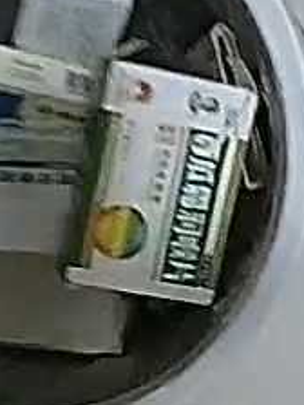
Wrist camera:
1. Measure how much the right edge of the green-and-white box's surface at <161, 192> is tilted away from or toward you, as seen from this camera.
away by 16°
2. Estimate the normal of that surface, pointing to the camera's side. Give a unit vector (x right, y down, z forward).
x=0.26, y=0.10, z=-0.96
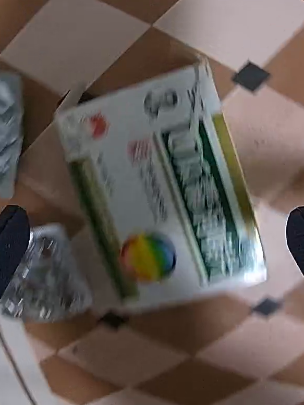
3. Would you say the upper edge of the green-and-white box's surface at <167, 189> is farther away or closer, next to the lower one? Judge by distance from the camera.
closer
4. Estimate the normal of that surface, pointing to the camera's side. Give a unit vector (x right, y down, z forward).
x=-0.12, y=0.27, z=-0.96
